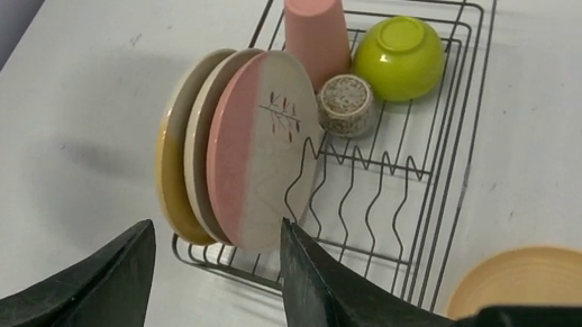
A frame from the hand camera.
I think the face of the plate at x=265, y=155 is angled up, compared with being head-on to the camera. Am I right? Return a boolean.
False
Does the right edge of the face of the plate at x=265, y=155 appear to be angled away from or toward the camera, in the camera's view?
Away.
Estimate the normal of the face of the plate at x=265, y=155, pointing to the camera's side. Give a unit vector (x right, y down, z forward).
x=0.87, y=0.10, z=-0.48
